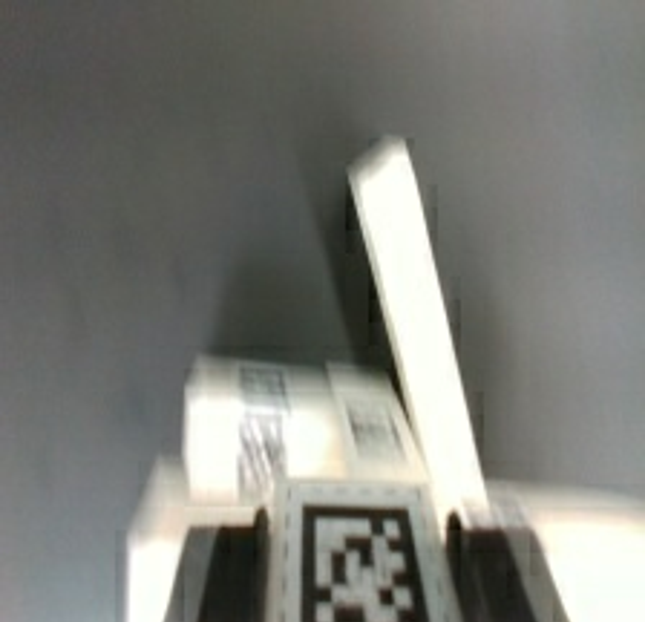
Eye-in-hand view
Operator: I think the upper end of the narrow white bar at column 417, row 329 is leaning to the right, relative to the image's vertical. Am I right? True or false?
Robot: False
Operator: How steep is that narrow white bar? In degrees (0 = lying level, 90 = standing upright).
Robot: 0°
